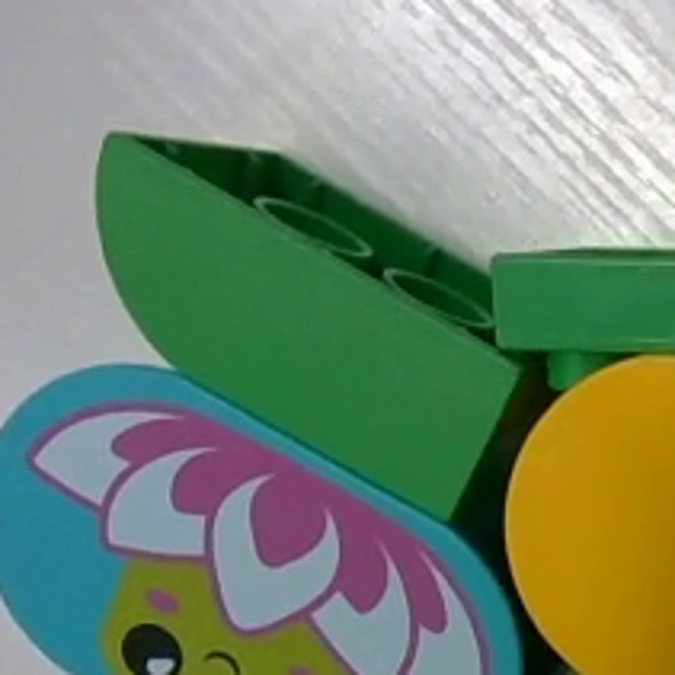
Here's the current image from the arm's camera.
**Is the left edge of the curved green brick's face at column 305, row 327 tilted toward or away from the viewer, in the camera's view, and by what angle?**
away from the viewer by 27°

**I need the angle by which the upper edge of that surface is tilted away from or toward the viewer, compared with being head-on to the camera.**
toward the viewer by 6°

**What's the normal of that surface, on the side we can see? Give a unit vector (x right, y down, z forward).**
[-0.44, 0.09, -0.90]

